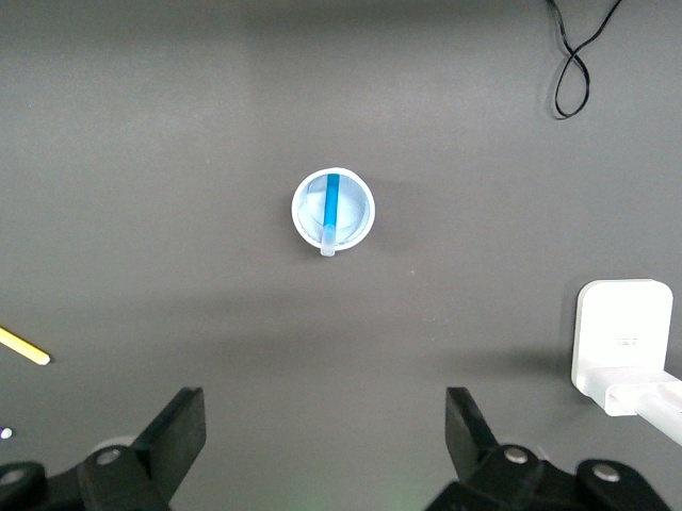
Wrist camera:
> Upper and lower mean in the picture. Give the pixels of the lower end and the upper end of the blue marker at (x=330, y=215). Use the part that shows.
(x=327, y=256) and (x=333, y=173)
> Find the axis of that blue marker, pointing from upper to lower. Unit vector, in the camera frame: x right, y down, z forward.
(-0.04, 0.81, -0.58)
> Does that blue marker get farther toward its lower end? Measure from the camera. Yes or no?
No
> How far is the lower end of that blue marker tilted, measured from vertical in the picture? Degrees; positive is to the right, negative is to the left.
-4
